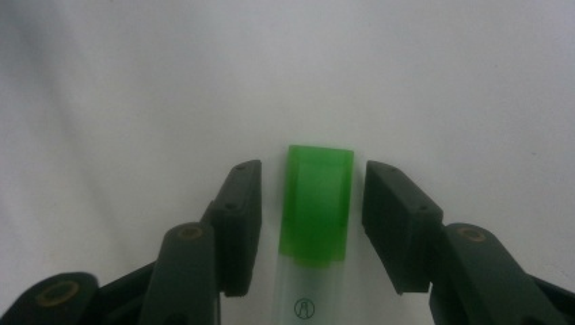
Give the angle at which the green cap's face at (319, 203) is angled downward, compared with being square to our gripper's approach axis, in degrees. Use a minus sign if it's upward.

-24

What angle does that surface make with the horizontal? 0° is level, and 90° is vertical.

6°

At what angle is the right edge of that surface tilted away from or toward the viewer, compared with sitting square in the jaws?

5° toward

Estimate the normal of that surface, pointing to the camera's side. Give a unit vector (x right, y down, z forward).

[-0.09, -0.13, -0.99]

